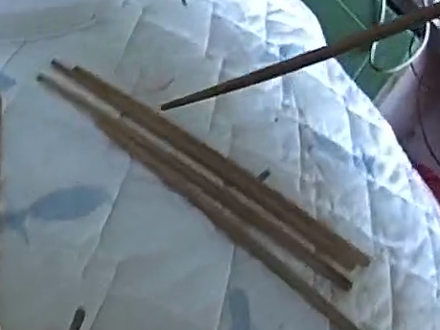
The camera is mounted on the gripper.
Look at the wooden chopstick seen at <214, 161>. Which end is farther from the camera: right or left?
right
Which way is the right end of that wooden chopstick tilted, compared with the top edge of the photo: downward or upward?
down
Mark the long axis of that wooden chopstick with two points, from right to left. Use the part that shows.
<366, 267> and <54, 61>
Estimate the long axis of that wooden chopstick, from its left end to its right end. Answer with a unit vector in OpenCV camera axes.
x=0.83, y=0.52, z=0.21
